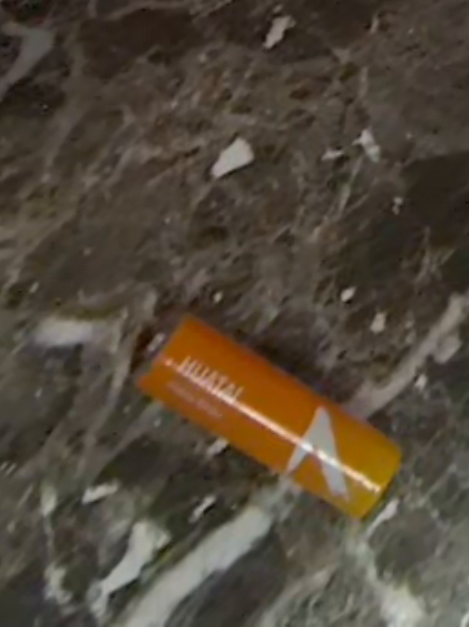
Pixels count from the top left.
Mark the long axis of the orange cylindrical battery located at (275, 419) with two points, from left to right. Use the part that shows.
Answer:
(161, 347) and (387, 489)
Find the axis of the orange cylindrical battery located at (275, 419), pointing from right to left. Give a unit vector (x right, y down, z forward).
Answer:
(-0.80, -0.56, -0.19)
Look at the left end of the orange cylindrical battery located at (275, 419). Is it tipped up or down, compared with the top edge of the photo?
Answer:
up
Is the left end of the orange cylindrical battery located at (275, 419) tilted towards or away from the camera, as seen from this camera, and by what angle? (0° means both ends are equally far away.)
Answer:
towards by 14°
